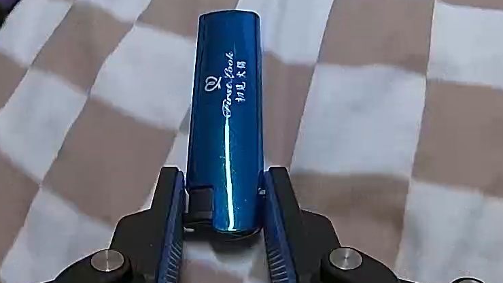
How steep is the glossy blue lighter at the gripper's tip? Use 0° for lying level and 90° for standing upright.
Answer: 0°.
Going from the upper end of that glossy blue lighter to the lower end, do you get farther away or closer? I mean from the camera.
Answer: Closer.
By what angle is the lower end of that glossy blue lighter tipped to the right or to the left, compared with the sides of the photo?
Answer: 3° to the left.
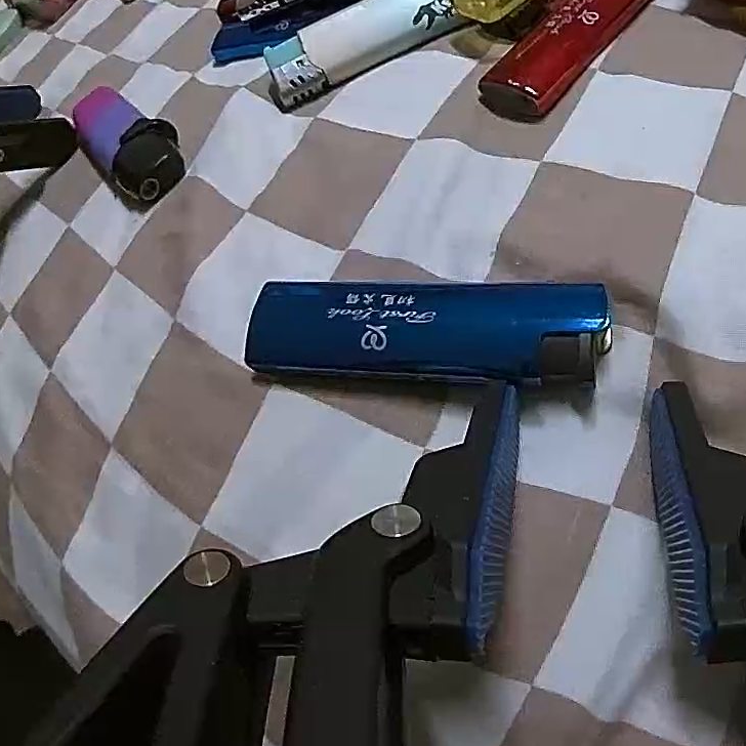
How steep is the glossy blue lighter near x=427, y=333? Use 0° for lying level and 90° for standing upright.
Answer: 1°.
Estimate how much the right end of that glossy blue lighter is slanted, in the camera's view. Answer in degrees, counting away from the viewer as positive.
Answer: -23
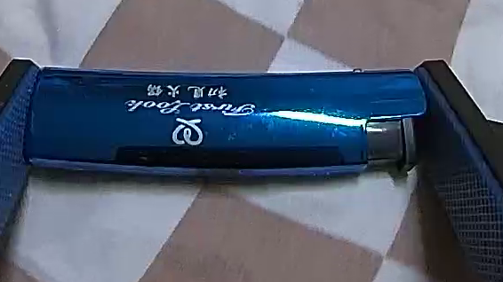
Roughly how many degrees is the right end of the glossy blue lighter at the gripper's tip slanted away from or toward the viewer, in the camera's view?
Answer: 0°.
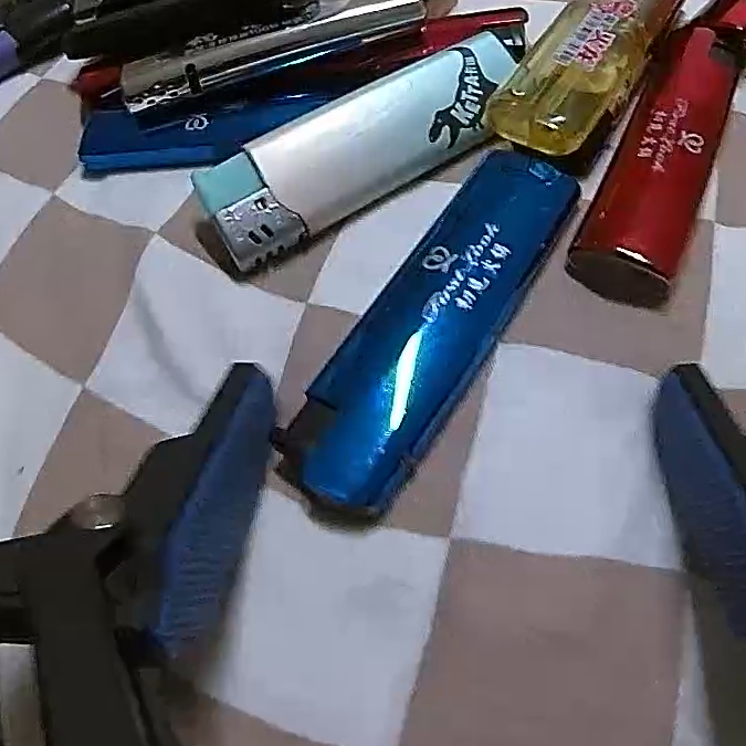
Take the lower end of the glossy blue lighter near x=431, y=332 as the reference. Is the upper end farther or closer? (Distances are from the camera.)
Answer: Farther.
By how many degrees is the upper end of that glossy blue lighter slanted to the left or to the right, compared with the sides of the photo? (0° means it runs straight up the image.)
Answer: 35° to the right.
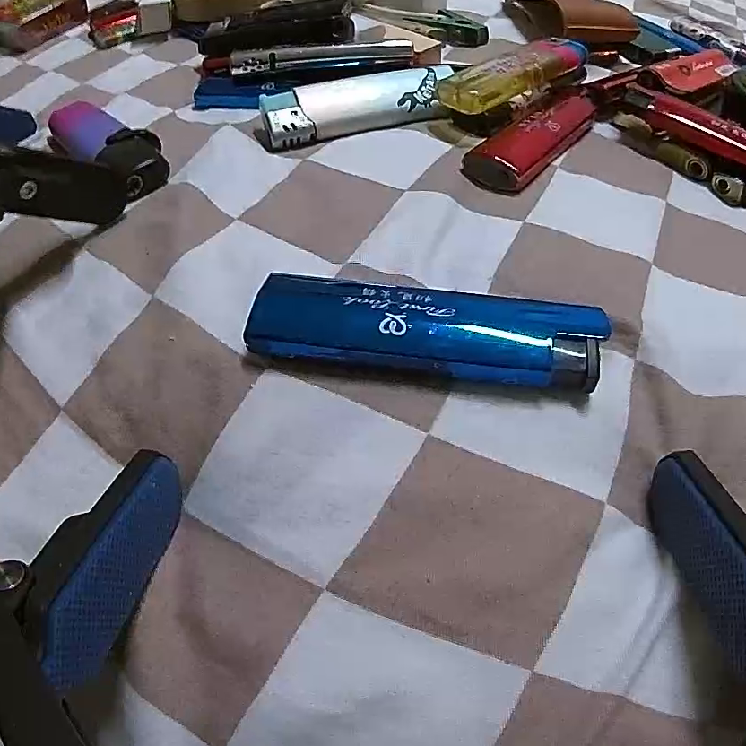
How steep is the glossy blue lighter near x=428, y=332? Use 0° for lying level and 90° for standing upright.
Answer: 0°.
